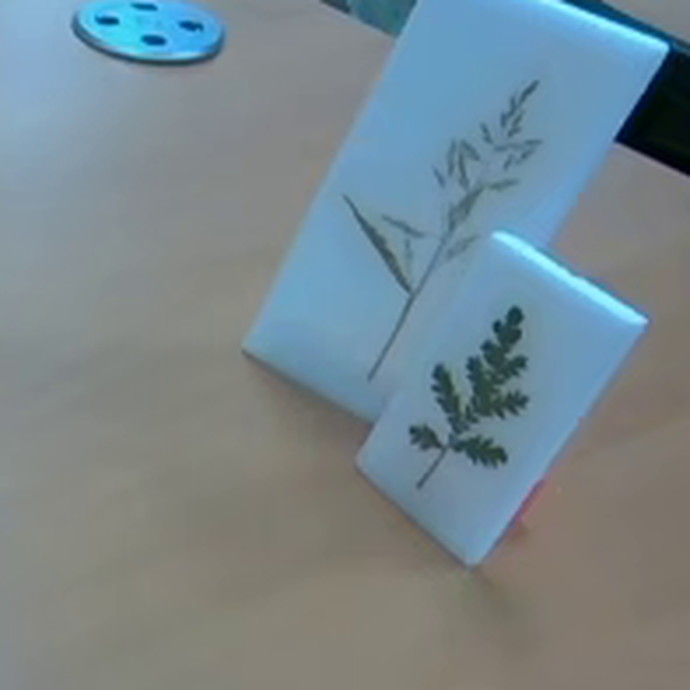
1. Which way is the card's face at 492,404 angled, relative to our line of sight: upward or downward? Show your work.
Normal (right, down, forward): (-0.69, 0.11, -0.71)
Result: downward
